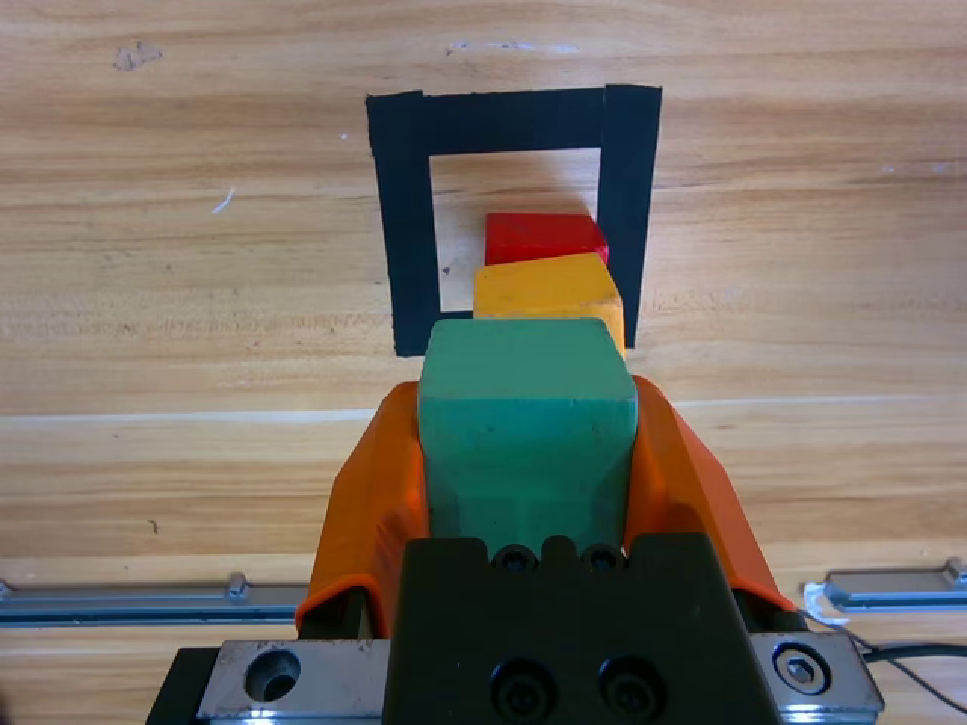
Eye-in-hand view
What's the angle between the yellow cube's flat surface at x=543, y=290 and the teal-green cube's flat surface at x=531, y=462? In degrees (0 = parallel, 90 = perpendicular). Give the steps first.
Normal (right, down, forward): x=-0.16, y=-0.82, z=-0.55
Other normal: x=-0.03, y=0.35, z=-0.94
Result: 76°
